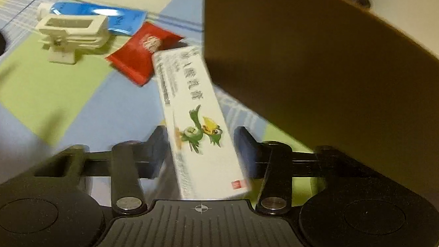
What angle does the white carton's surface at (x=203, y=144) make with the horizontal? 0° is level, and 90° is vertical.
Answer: 6°
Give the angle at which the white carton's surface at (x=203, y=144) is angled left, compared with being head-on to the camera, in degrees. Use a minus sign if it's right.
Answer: 5
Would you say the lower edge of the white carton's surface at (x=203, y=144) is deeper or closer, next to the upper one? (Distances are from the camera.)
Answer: closer
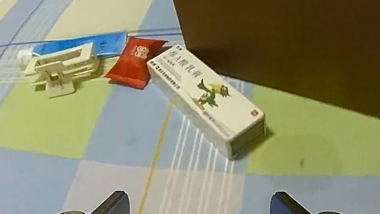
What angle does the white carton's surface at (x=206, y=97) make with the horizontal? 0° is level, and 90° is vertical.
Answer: 1°
